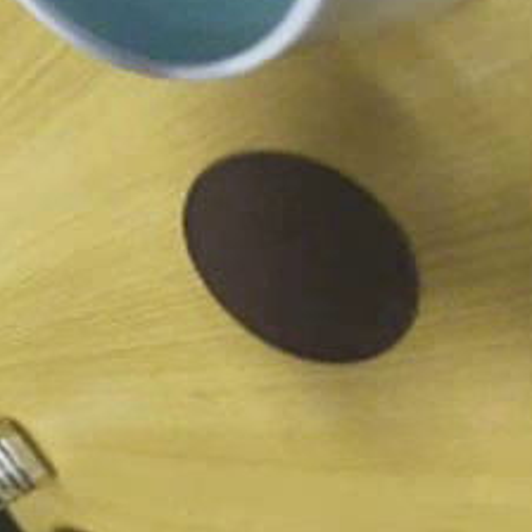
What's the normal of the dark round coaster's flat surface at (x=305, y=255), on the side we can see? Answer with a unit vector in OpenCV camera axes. (-0.57, 0.44, -0.70)
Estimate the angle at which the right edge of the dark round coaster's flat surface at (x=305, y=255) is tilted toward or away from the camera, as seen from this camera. 35° toward
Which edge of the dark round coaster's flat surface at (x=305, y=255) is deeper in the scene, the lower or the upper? lower
